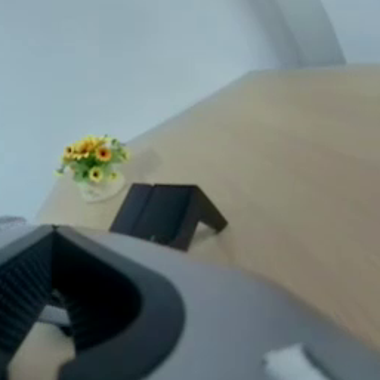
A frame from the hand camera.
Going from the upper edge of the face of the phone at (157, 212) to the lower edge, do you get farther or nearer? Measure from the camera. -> nearer
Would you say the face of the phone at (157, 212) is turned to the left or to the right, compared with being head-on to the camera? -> left
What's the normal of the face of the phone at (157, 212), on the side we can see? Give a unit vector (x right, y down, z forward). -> x=-0.43, y=-0.45, z=-0.78
